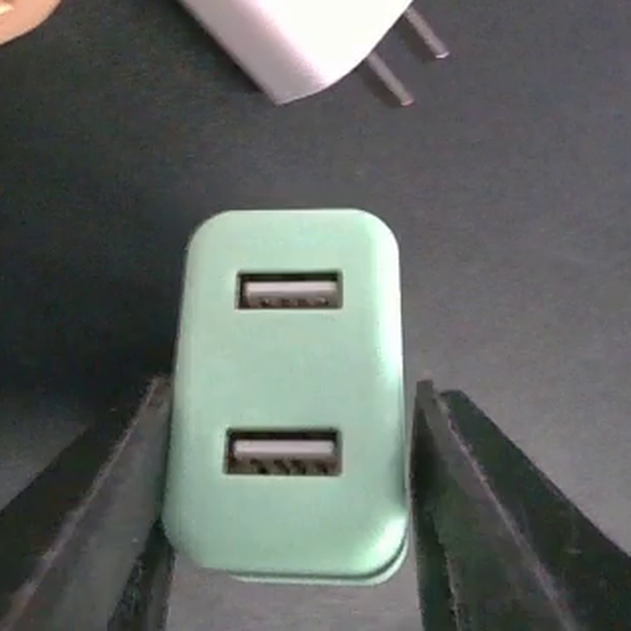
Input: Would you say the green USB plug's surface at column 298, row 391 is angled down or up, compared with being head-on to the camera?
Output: up
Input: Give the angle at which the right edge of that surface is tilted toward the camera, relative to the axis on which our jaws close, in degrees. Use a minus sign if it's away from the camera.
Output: 2
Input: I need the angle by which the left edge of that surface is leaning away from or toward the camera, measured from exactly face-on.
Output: 2 deg away
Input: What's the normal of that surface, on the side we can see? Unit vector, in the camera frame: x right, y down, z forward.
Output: (-0.02, -0.31, -0.95)
